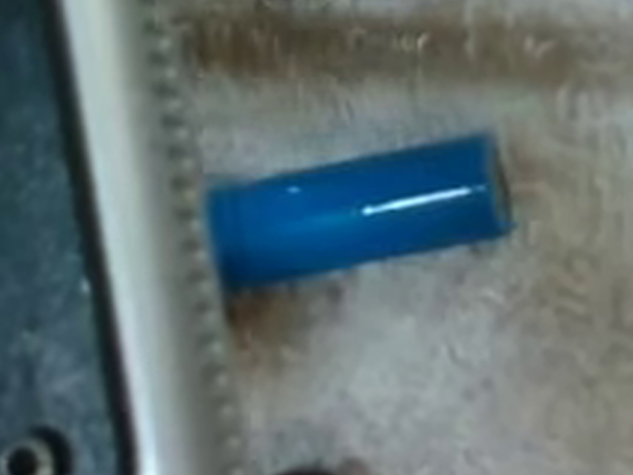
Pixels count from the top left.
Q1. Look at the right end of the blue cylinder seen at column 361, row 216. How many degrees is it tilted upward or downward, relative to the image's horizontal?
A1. 12 degrees up

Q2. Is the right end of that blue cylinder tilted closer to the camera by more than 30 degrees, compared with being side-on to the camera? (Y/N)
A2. N

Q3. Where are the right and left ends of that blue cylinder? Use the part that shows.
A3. column 506, row 186 and column 215, row 246

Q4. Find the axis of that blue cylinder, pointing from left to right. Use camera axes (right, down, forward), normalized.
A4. [0.93, -0.19, -0.31]

